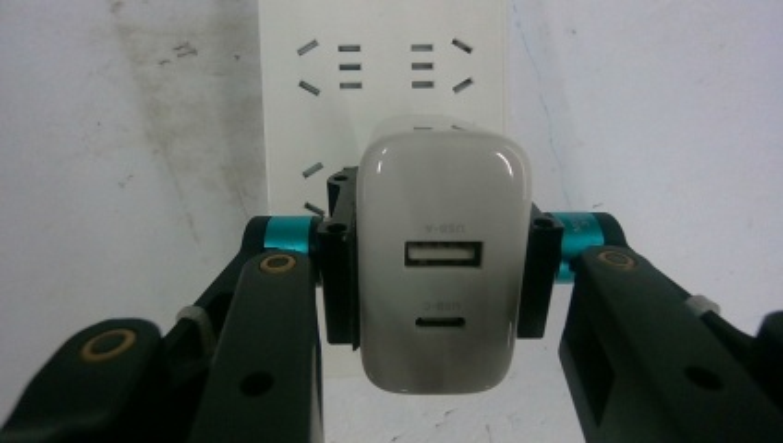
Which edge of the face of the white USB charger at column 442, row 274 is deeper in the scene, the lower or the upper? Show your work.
Normal (right, down, forward): (-0.02, 0.28, -0.96)
Result: The lower edge.
